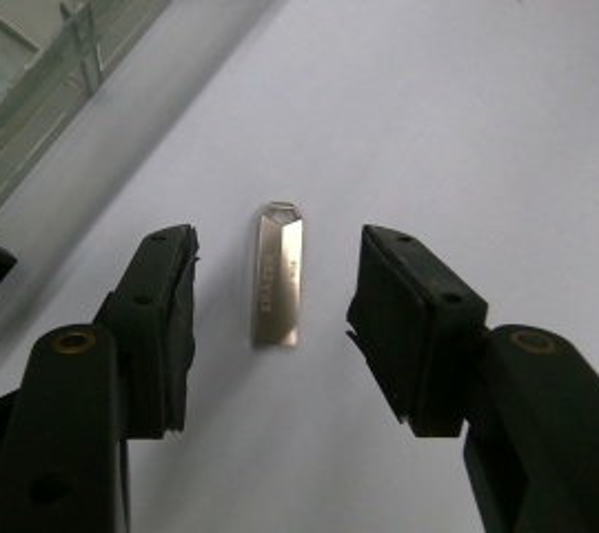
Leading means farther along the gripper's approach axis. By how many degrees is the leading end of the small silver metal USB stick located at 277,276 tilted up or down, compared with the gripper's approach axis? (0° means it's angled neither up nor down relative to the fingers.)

up by 70°

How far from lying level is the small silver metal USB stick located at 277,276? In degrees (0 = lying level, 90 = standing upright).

2°

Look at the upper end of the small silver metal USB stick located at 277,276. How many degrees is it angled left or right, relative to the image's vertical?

right by 2°

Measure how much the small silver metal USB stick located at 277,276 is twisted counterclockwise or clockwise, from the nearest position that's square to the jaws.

clockwise by 3°

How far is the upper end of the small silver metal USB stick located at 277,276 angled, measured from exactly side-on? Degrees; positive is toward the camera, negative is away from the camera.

-1

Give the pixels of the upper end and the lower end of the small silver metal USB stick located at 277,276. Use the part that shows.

280,203 and 275,348

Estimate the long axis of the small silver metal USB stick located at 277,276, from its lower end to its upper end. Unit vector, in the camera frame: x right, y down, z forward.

(0.04, -1.00, 0.04)

